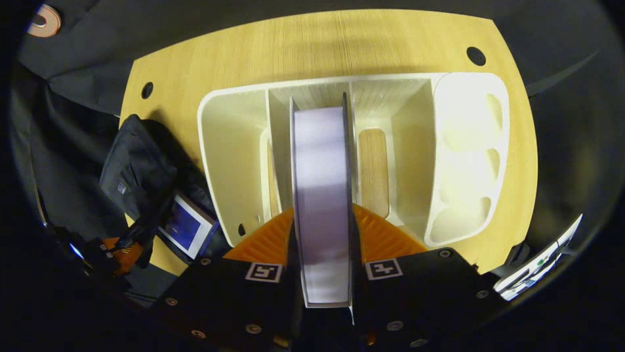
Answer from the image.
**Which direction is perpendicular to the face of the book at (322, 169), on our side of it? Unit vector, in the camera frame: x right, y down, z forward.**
(-0.04, 0.07, -1.00)

